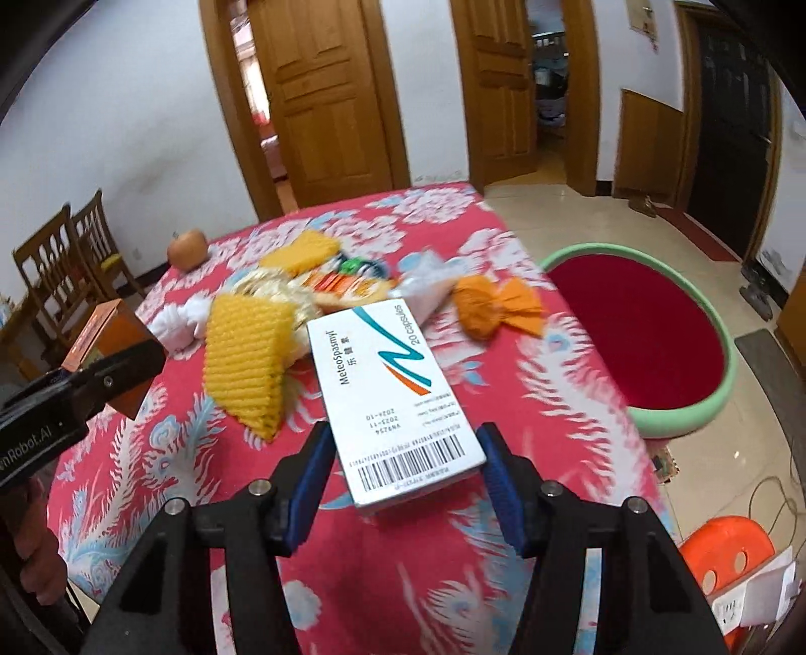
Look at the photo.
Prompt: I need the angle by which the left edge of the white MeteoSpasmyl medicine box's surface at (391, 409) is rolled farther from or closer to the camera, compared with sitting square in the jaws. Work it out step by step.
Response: Normal (right, down, forward): x=0.02, y=-0.67, z=-0.74
Line between the fingertips: x=1.00, y=0.00, z=0.00
Result: 1° closer to the camera

